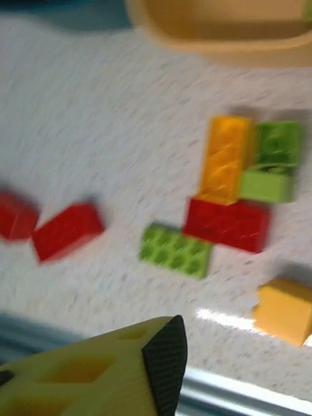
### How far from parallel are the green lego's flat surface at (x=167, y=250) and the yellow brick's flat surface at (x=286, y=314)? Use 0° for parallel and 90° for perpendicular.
4 degrees.

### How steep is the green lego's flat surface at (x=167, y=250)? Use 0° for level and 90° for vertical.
5 degrees.

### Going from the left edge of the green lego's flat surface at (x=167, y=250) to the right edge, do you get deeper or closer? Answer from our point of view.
Closer.

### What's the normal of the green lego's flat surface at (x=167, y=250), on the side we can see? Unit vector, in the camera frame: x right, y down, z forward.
x=-0.60, y=-0.06, z=-0.79

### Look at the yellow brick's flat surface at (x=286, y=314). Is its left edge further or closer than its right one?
Further.

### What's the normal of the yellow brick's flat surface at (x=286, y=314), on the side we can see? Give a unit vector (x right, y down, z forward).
x=-0.63, y=0.00, z=-0.78

